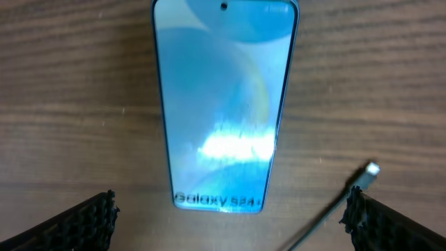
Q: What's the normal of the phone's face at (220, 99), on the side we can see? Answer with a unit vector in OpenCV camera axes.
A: x=-0.05, y=0.51, z=-0.86
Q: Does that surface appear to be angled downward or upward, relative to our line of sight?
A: downward
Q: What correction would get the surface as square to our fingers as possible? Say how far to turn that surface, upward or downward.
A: turn it 5° upward
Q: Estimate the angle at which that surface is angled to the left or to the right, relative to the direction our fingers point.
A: 3° to the left
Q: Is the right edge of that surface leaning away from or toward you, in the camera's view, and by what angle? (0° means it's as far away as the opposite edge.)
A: 4° toward me
